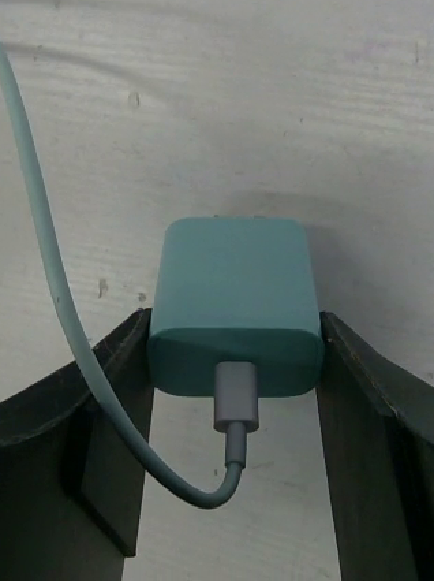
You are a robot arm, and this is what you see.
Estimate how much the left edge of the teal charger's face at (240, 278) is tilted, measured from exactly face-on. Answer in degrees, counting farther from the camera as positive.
0
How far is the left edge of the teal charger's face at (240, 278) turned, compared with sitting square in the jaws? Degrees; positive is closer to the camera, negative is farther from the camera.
0
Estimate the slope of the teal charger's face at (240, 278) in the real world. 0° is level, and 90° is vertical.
54 degrees
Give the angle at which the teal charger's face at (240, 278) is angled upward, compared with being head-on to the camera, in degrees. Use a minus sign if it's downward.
42
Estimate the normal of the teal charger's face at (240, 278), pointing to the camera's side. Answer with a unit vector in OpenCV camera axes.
(-0.03, -0.65, -0.76)
